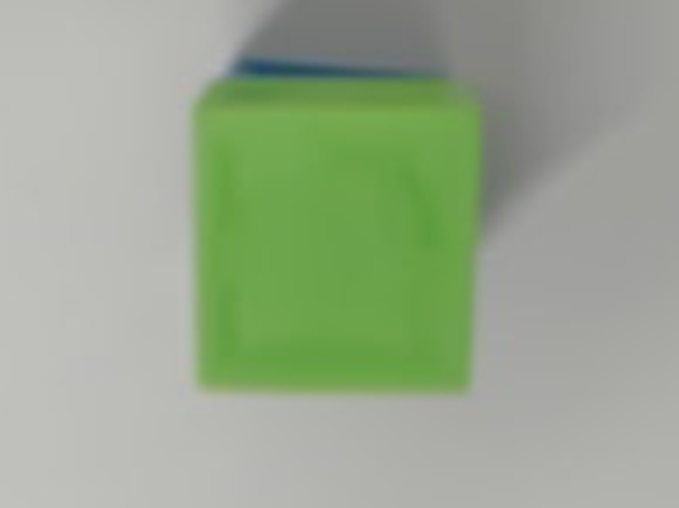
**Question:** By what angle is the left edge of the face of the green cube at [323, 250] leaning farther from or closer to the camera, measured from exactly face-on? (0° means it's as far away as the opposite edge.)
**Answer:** closer by 2 degrees

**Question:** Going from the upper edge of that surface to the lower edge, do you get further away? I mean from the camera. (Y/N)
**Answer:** Y

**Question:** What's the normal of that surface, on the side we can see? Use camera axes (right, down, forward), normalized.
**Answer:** [0.05, 0.16, -0.99]

